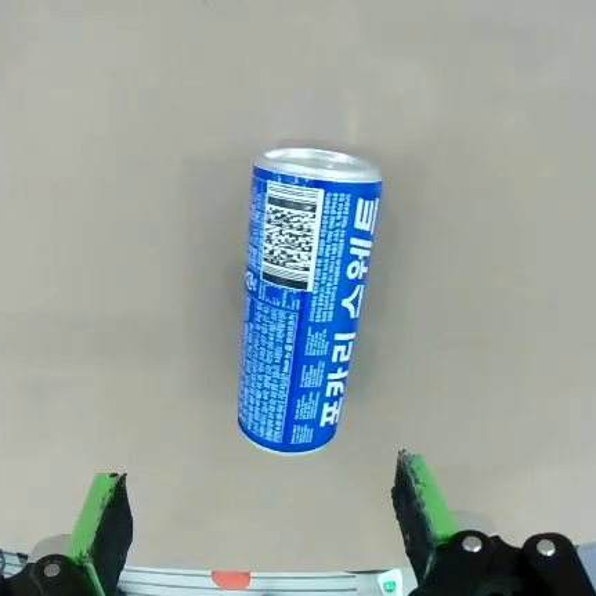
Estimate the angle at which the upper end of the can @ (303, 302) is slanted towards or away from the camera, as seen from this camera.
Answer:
Towards the camera by 27 degrees
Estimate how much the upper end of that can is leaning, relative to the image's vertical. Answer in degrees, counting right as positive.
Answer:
8
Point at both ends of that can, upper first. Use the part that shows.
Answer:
(324, 150) and (281, 453)
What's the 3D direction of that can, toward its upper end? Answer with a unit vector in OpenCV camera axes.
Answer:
(0.12, -0.90, -0.41)
